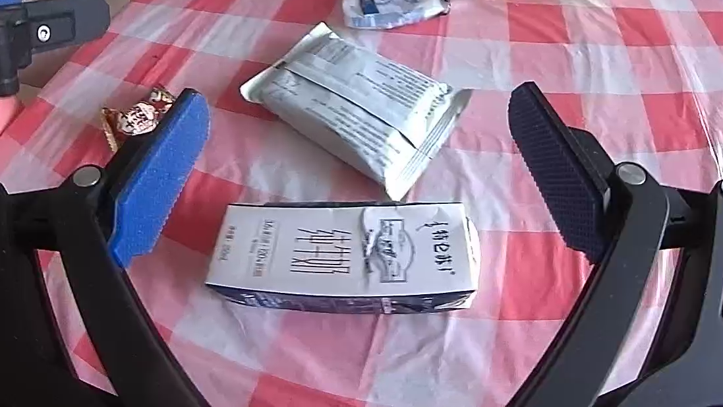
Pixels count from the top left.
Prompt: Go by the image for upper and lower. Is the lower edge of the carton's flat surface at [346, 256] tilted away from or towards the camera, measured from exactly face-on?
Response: towards the camera

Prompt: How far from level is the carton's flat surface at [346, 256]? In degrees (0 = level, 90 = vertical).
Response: 7 degrees

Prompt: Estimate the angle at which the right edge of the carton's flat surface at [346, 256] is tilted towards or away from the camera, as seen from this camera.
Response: towards the camera by 6 degrees

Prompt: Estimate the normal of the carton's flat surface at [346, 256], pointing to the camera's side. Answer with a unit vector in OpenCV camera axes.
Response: (-0.07, -0.54, -0.84)

